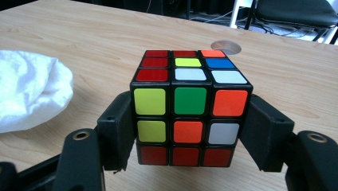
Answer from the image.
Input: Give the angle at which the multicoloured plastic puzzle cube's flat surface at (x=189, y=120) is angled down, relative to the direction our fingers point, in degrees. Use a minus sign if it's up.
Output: 8
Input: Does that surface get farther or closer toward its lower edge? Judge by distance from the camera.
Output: Farther.
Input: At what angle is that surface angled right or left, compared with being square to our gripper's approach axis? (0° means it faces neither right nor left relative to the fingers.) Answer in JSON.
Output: {"direction": "left", "degrees": 2}
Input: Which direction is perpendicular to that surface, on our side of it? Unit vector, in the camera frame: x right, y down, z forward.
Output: [-0.02, 0.43, -0.90]
